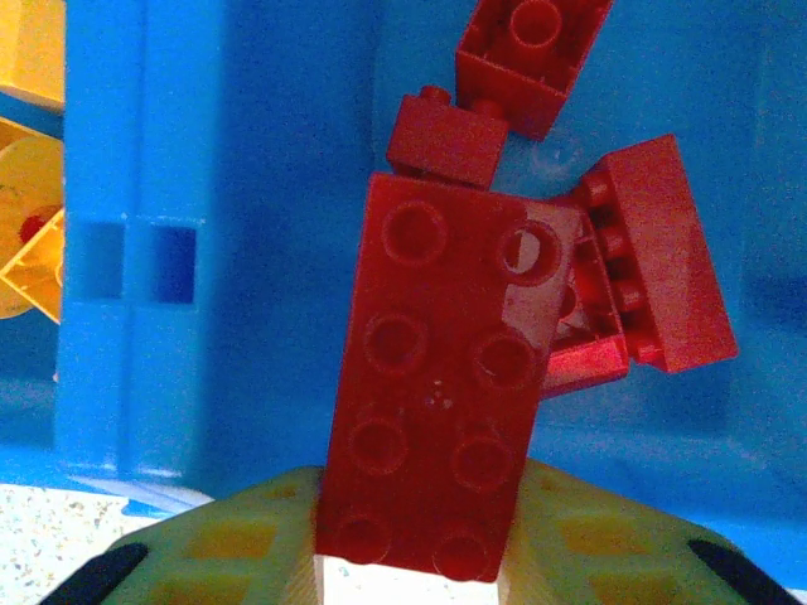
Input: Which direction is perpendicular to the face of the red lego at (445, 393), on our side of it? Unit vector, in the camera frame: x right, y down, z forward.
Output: [-0.03, 0.14, -0.99]
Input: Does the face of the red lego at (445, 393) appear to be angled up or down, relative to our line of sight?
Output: Down
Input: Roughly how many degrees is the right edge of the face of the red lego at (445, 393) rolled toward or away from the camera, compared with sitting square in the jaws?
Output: Toward the camera by 1 degree
